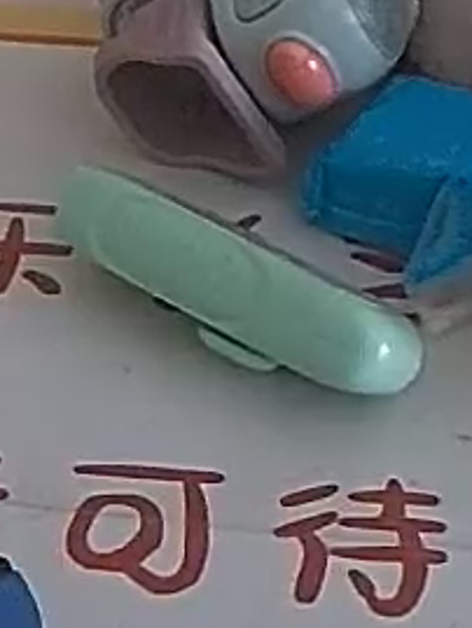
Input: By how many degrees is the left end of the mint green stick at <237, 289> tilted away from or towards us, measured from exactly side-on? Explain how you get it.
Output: Ends: left <62, 192>; right <414, 384>
Axis, right to left (right, down, forward): (-0.81, -0.44, 0.37)
Result: 22° away from us
